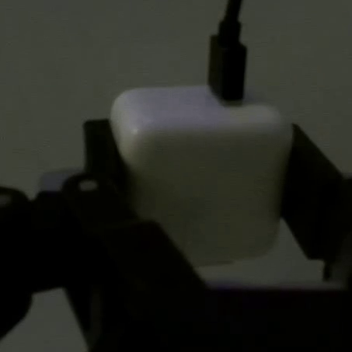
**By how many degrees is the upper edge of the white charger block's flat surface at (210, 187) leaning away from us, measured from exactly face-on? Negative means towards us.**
-27

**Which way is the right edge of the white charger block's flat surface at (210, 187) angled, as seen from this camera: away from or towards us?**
away

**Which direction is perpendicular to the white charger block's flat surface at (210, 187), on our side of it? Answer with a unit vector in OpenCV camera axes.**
(0.24, 0.41, -0.88)

